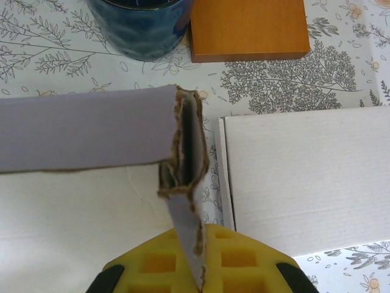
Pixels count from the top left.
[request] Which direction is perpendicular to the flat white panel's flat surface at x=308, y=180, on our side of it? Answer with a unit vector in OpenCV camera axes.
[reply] (0.14, -0.07, -0.99)
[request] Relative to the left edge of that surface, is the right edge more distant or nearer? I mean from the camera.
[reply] more distant
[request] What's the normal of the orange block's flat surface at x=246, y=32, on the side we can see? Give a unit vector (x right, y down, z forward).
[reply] (0.15, -0.04, -0.99)
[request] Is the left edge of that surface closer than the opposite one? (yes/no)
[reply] yes
